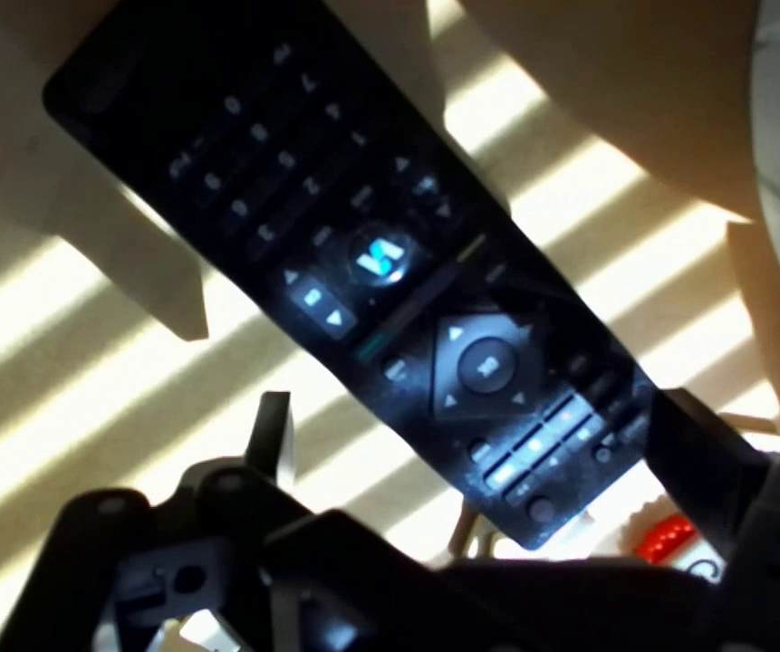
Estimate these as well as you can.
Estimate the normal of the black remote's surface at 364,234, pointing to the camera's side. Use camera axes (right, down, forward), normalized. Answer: [0.14, 0.23, -0.96]
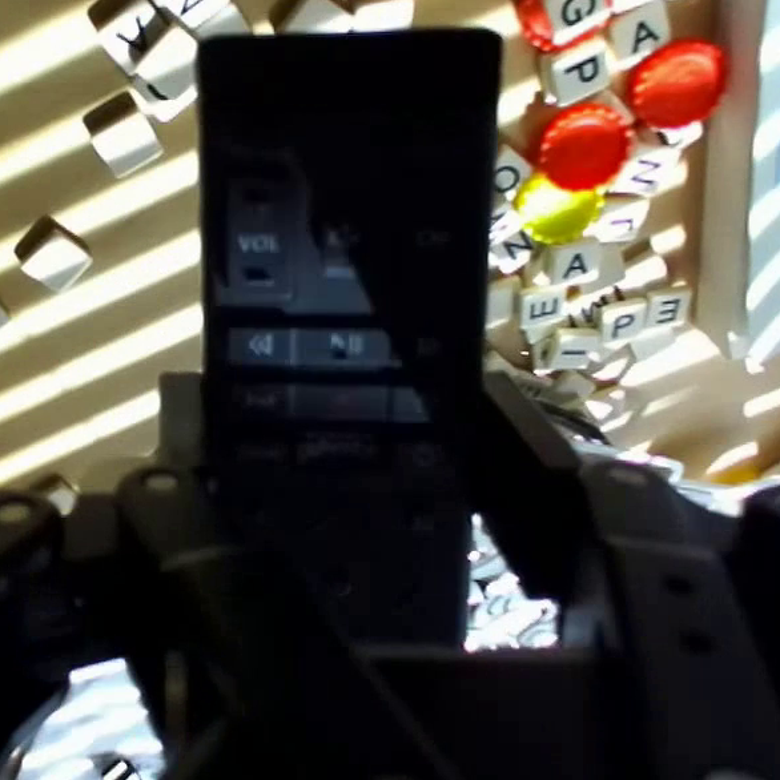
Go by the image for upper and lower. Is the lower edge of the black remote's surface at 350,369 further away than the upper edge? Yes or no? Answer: Yes
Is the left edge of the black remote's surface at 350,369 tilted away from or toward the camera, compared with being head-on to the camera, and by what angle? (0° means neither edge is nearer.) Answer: Toward by 7°
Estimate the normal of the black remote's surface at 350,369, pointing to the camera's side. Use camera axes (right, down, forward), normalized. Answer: [0.15, 0.34, -0.93]
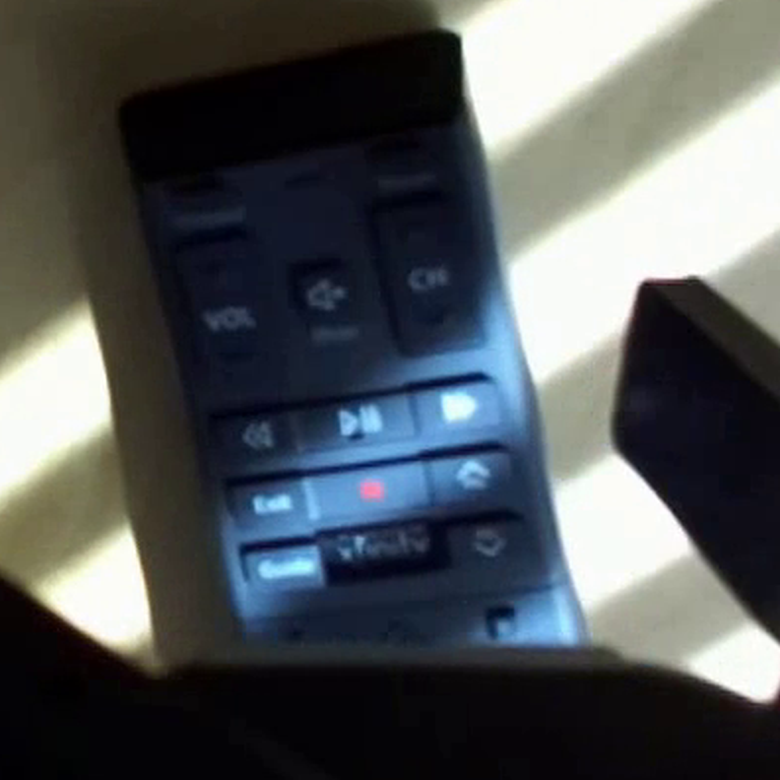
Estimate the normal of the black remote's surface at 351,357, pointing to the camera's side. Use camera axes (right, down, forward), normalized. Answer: [0.03, 0.34, -0.94]
